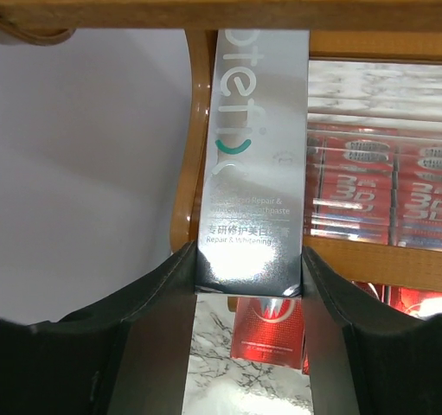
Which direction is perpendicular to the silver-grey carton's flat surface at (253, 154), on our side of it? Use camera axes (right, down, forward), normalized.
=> [-0.25, -0.22, -0.94]
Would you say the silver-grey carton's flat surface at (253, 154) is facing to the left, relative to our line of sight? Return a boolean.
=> true
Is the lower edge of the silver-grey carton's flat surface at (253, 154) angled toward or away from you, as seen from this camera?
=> toward
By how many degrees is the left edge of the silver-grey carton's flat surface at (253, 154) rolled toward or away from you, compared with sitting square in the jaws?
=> 7° away
